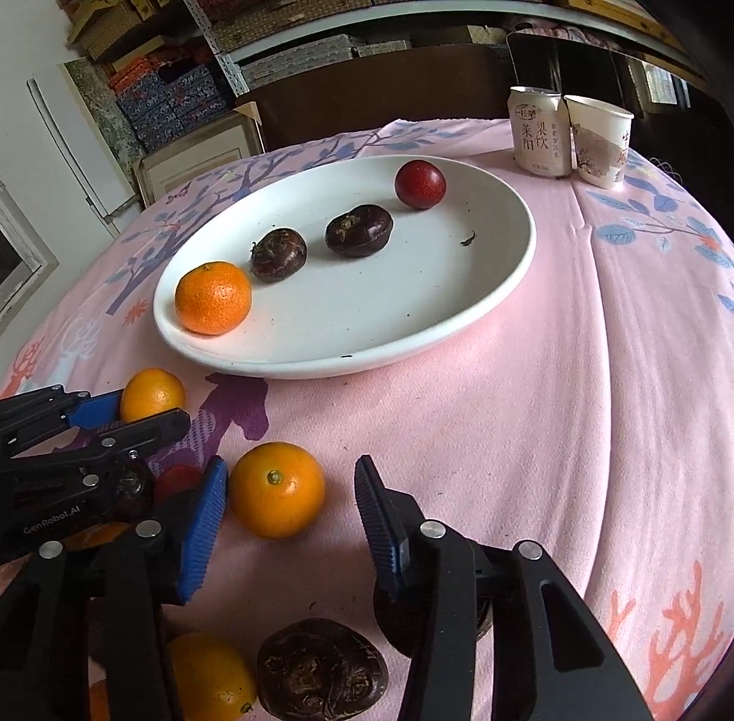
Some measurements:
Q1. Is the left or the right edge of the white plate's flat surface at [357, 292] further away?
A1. the left edge

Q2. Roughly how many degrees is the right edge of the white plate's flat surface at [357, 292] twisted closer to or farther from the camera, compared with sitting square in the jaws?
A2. 20 degrees closer to the camera

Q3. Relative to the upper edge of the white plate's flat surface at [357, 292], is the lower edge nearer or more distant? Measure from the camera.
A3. nearer

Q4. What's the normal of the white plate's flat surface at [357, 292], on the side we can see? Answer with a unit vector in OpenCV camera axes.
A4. [-0.18, -0.64, -0.75]

